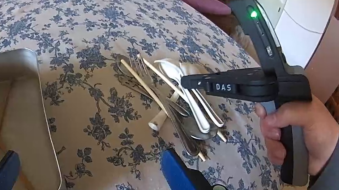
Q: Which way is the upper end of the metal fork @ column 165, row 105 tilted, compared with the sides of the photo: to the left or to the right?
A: Left
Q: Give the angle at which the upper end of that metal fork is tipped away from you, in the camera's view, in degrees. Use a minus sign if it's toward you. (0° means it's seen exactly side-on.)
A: 29
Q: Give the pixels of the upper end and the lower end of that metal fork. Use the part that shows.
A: column 131, row 57 and column 195, row 156
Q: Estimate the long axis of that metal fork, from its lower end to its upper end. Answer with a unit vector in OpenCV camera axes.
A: x=-0.52, y=-0.72, z=0.47
